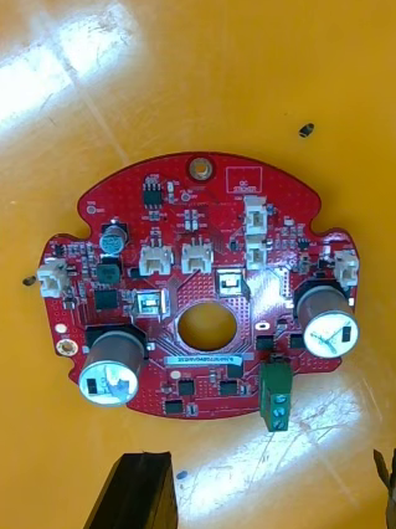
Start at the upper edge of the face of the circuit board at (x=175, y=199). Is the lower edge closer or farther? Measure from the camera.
Farther
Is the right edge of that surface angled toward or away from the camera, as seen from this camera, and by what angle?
6° toward the camera
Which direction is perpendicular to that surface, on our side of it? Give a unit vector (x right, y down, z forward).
(-0.05, 0.44, -0.90)
